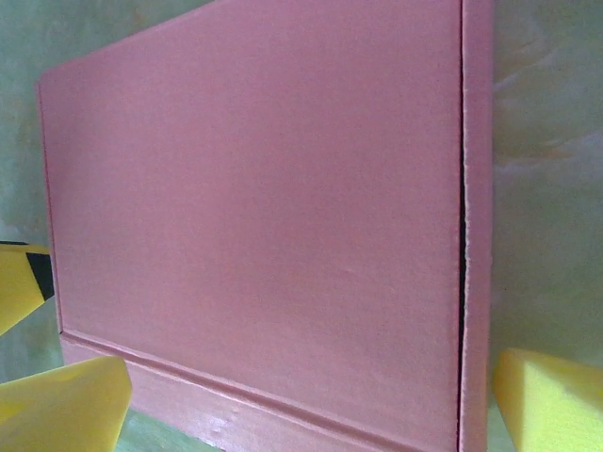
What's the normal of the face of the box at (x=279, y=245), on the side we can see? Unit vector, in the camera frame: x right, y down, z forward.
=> (-0.53, 0.08, -0.84)
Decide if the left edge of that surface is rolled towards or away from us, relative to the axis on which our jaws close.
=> Away.
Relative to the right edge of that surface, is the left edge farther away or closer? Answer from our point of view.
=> Farther away.
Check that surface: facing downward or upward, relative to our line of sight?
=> Down.
